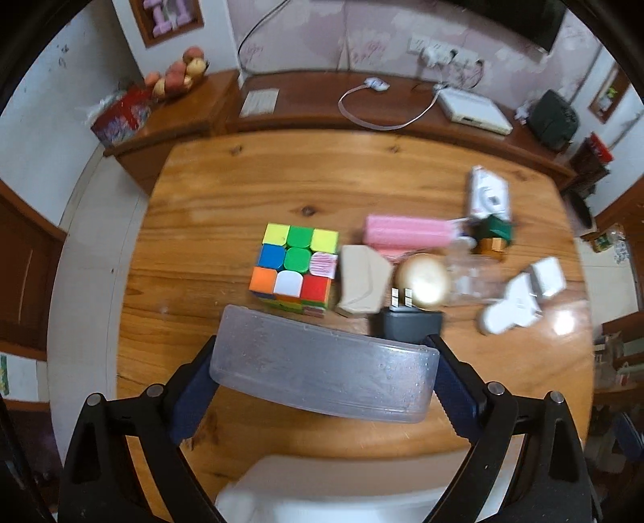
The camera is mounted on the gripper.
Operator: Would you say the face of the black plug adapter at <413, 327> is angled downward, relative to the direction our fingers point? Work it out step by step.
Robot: Normal (right, down, forward): [0.07, -0.19, -0.98]
Fingers: [-0.01, -0.24, 0.97]
Result: no
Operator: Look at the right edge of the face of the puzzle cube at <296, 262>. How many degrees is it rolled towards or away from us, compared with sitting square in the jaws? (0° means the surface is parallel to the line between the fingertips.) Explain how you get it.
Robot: Normal (right, down, forward): [0.00, -0.38, -0.92]
Line between the fingertips: [1.00, 0.01, 0.01]
Result: 1° towards us
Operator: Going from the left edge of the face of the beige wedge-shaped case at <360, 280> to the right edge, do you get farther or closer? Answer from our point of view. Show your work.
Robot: Normal (right, down, forward): [0.08, -0.36, -0.93]
Result: farther
